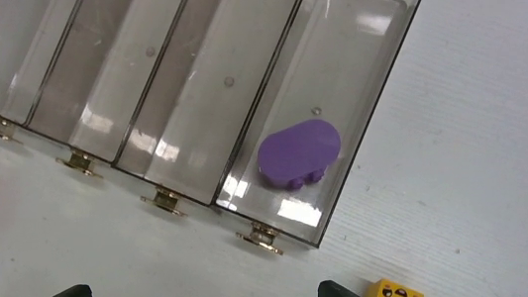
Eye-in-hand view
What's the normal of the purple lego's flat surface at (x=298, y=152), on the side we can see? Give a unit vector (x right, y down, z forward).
[-0.03, -0.27, -0.96]
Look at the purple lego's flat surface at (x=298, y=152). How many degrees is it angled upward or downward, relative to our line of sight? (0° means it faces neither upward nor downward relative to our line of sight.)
15° up
